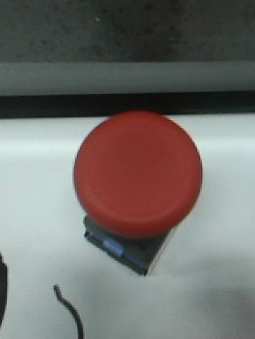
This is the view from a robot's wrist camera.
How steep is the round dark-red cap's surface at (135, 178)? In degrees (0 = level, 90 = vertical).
1 degree
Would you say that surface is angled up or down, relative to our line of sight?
up
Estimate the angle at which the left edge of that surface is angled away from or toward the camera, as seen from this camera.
away by 2 degrees
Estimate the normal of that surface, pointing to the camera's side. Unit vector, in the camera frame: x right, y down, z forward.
[-0.05, -0.37, -0.93]
